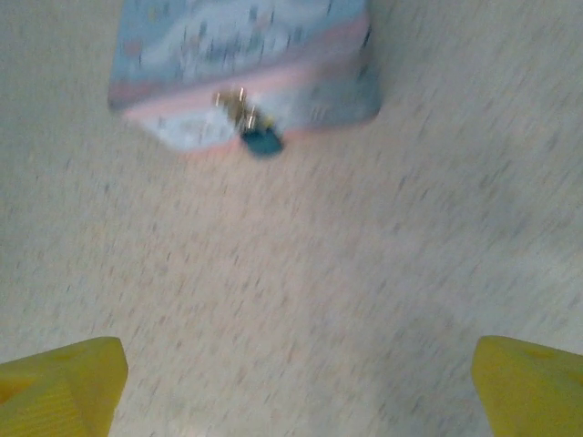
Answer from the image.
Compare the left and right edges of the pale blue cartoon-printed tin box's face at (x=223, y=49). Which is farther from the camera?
The left edge
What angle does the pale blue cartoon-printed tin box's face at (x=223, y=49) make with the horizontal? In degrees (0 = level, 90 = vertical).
1°
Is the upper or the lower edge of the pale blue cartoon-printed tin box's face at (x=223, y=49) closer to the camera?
The lower edge
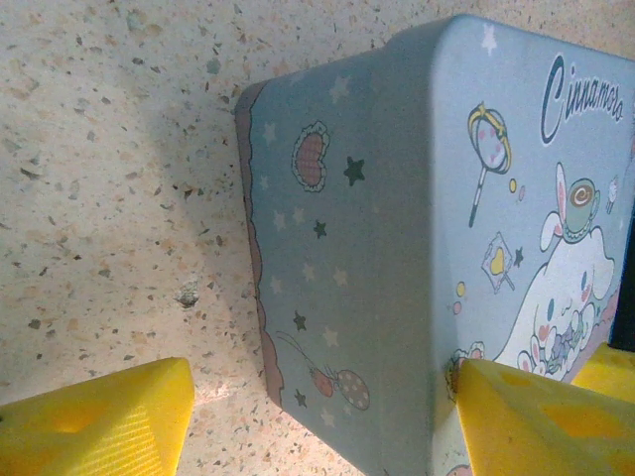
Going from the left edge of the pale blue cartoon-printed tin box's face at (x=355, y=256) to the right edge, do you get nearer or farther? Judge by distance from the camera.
Nearer
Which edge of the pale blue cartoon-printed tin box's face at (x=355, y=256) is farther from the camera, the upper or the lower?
The lower edge
